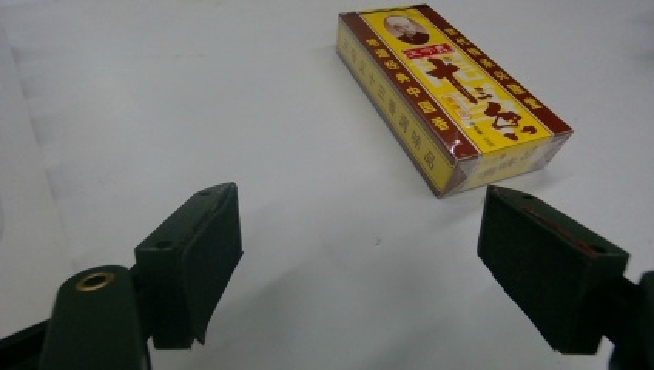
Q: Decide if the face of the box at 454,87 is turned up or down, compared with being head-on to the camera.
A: Up.
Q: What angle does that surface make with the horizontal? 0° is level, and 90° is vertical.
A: 0°.
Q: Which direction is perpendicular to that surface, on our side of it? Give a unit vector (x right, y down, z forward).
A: x=0.04, y=-0.62, z=-0.78
